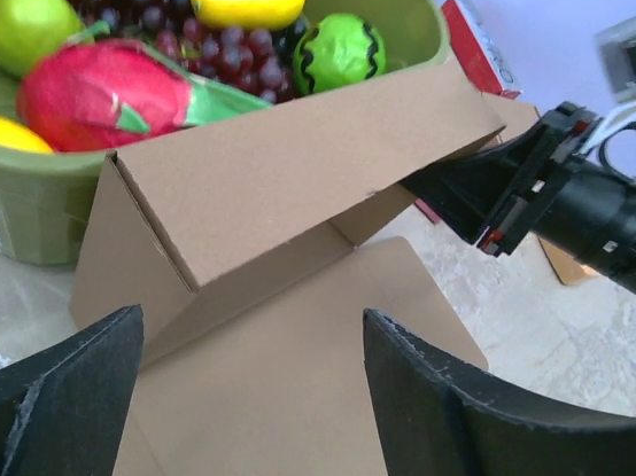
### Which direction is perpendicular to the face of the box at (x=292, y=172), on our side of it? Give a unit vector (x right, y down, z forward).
(0.47, -0.45, -0.76)

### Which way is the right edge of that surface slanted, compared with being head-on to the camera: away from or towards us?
Away from us.

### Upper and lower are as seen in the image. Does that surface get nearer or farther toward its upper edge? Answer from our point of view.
Farther.

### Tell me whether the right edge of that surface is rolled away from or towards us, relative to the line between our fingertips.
Away from us.

